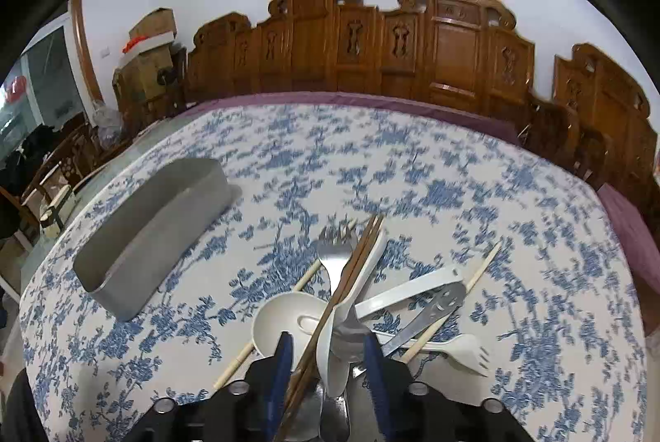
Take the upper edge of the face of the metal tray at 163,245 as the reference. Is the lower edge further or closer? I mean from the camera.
further
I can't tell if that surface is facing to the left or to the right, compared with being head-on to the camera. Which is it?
right
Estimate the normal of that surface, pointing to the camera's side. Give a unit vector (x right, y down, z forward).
(0.90, 0.23, -0.36)
